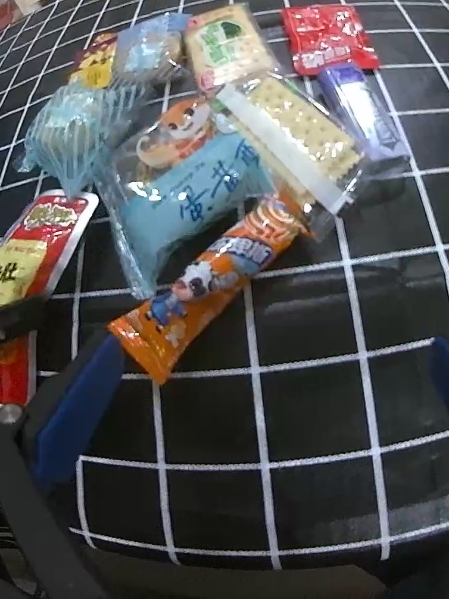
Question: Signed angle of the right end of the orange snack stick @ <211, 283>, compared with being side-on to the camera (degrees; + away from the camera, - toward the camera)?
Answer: 5

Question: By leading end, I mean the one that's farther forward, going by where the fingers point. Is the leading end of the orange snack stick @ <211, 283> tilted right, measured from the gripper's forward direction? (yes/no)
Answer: yes

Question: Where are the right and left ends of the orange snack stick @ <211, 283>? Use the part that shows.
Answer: <289, 207> and <133, 359>

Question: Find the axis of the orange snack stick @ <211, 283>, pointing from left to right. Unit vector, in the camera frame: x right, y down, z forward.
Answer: [0.71, -0.70, 0.08]

